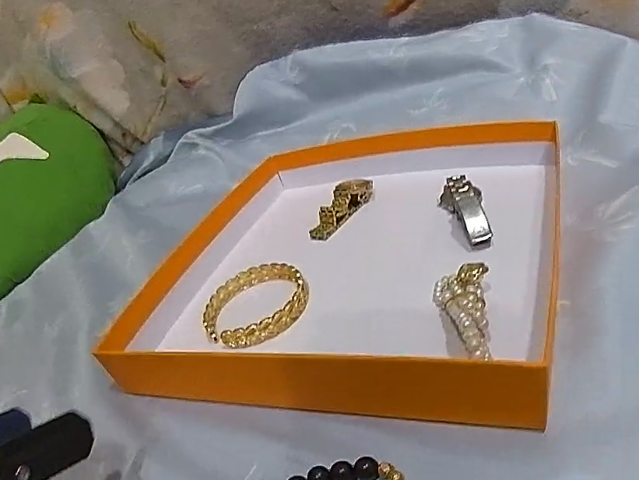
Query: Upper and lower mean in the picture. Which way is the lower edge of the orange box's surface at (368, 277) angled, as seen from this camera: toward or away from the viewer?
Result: Toward
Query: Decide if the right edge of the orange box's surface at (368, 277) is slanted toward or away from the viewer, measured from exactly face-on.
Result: Toward
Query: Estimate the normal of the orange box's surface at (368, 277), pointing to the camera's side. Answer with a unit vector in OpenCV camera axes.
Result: [-0.34, -0.82, -0.47]
